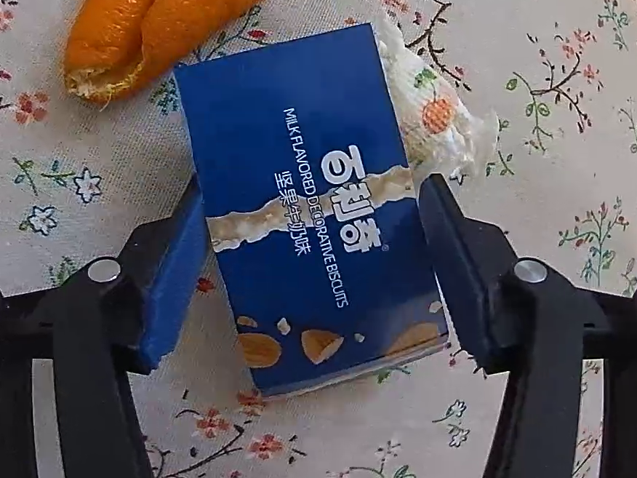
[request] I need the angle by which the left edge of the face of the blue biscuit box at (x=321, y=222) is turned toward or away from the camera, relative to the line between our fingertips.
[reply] 5° toward the camera
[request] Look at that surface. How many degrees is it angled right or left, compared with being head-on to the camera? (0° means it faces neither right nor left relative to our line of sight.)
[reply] 6° right
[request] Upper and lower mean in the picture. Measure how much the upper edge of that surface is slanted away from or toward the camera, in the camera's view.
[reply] 8° toward the camera
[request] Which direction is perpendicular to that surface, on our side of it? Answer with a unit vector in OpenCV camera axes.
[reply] [0.10, 0.17, -0.98]
